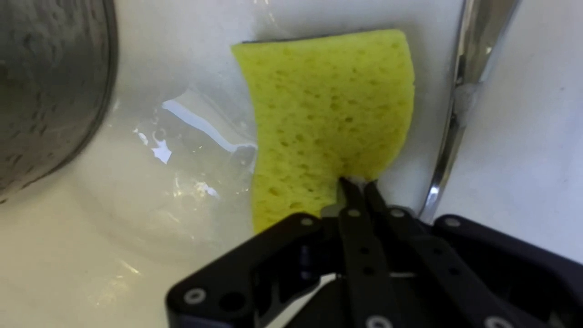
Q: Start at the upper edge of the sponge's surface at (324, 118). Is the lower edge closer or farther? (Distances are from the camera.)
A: farther
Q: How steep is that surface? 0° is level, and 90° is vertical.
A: 2 degrees
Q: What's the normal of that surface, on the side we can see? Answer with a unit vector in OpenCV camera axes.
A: (-0.07, 0.34, -0.94)
